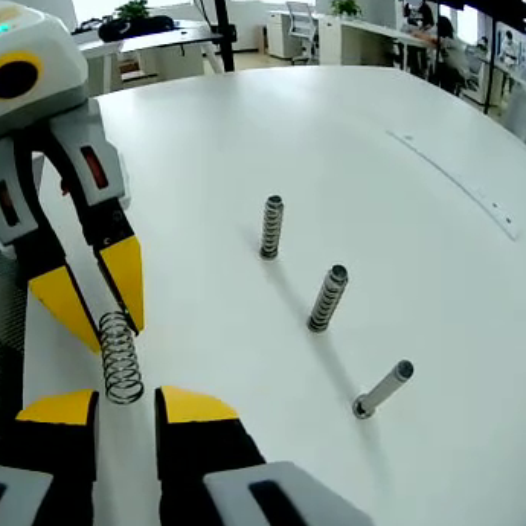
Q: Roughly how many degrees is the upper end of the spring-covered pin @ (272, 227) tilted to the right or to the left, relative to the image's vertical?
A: to the right by 6 degrees
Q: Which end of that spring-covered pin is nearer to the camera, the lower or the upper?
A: the upper end
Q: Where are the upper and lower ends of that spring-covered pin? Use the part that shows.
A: (275, 195) and (268, 258)
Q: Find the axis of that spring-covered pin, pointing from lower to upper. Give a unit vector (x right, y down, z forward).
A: x=0.09, y=-0.68, z=-0.72
